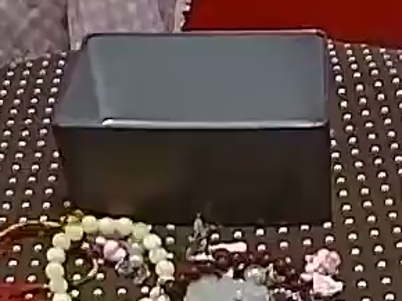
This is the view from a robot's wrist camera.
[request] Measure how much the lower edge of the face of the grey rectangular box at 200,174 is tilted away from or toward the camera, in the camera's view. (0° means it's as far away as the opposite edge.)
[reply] away by 40 deg
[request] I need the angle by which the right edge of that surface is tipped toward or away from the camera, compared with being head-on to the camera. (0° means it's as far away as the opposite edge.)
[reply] toward by 7 deg
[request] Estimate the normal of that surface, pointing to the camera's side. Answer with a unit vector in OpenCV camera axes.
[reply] (-0.09, 0.62, -0.78)
